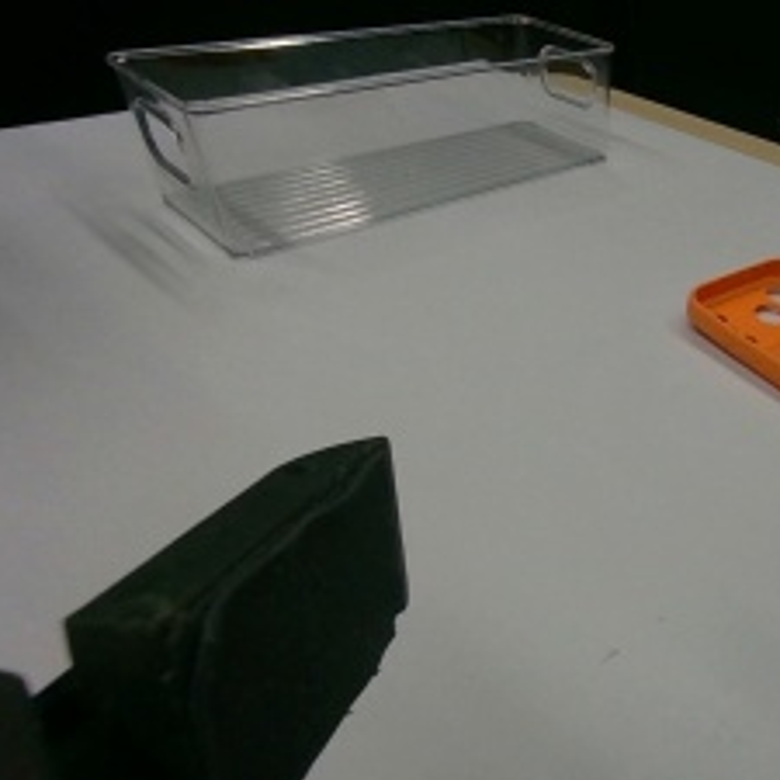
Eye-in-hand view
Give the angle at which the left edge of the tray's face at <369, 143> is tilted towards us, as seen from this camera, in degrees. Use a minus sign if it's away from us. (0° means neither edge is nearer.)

29

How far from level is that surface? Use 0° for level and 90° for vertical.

87°.

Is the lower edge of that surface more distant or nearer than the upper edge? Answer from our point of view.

More distant.

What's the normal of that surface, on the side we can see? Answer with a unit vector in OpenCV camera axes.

x=0.50, y=0.49, z=-0.71

